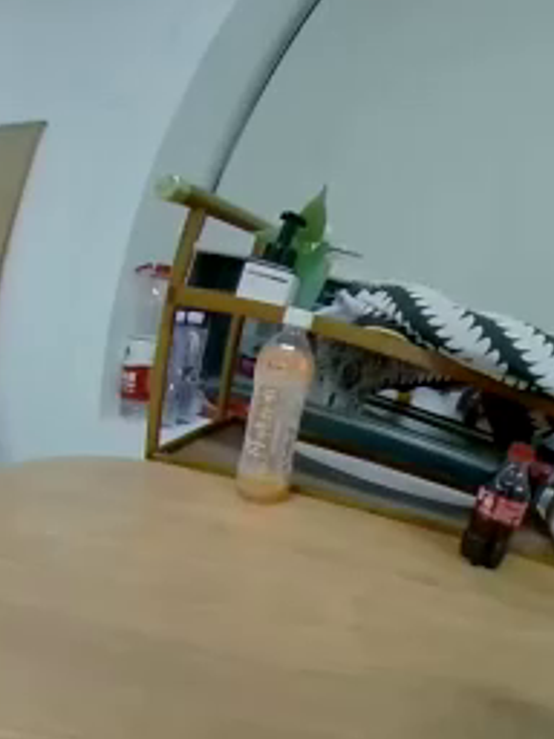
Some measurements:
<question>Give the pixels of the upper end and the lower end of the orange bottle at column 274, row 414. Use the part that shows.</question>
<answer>column 297, row 327 and column 258, row 500</answer>
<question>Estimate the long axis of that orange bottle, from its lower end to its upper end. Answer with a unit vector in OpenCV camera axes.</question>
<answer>[0.24, -0.96, -0.12]</answer>
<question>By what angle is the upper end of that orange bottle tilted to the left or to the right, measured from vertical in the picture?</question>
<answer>13 degrees right.</answer>
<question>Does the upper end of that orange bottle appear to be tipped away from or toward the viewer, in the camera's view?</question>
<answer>Toward.</answer>
